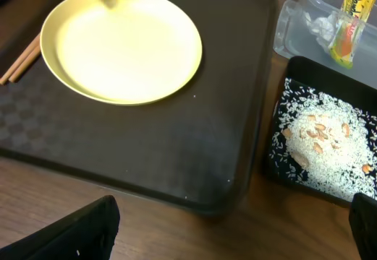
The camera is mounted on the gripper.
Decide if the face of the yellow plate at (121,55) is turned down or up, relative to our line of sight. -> Up.
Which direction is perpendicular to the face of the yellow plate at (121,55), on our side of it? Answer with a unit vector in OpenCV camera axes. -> x=0.10, y=-0.38, z=-0.92
